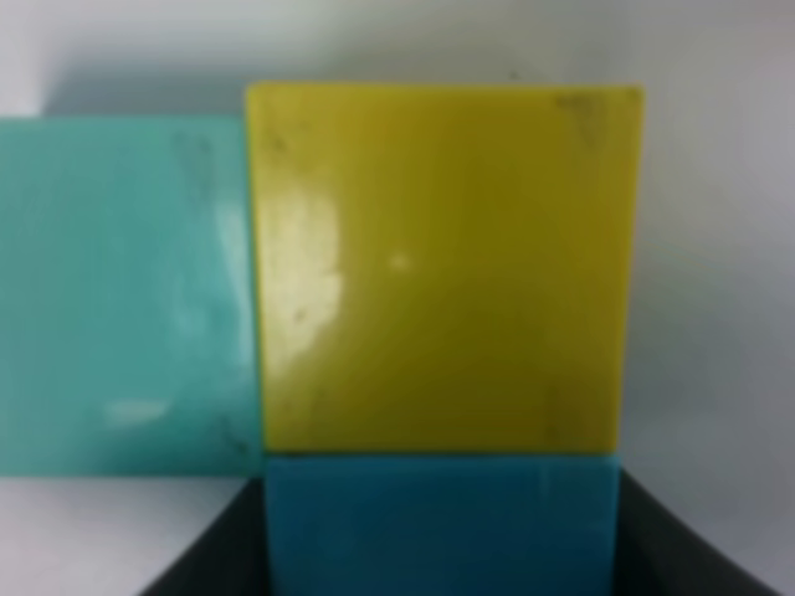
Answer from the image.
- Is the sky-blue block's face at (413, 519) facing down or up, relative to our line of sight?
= down
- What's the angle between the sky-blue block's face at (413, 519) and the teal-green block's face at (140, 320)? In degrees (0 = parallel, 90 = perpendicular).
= 10 degrees
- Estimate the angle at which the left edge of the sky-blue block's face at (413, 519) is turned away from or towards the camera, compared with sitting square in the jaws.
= 2 degrees away from the camera
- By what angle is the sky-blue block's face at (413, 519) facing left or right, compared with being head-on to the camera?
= 1 degree left
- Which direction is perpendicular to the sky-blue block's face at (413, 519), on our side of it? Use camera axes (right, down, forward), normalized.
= (-0.03, 0.24, -0.97)
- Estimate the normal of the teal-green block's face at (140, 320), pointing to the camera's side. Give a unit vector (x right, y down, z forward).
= (-0.20, 0.20, -0.96)
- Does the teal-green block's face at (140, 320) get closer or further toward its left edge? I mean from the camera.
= further
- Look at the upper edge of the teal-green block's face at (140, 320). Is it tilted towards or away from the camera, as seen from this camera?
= towards the camera
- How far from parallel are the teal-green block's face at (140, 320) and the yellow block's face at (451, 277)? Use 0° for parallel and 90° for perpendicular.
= 12 degrees
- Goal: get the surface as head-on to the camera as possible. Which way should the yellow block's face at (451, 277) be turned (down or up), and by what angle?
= turn it 10 degrees up
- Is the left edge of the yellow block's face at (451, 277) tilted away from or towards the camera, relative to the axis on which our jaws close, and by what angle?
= 0 degrees
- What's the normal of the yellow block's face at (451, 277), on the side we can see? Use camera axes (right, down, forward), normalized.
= (0.00, 0.21, -0.98)
